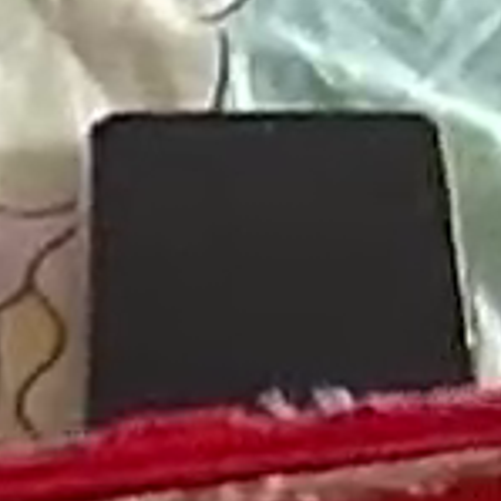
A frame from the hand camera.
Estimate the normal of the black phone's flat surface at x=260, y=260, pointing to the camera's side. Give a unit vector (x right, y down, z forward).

[0.00, -0.78, -0.63]

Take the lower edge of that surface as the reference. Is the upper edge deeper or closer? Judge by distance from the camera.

deeper

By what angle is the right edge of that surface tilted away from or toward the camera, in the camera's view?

away by 1°

